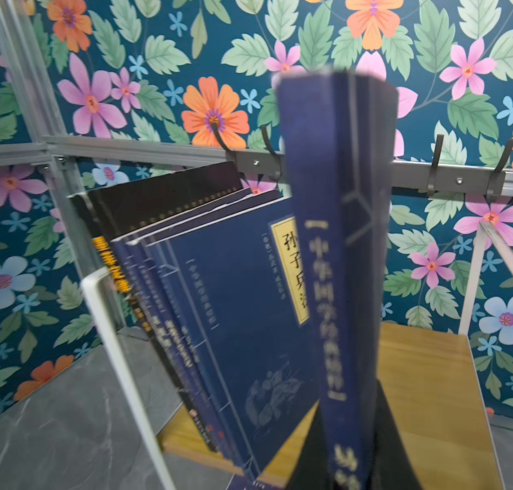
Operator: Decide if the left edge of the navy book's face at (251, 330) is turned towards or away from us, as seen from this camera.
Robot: towards
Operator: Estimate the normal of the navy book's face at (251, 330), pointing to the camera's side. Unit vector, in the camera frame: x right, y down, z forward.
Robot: x=0.60, y=0.01, z=-0.80
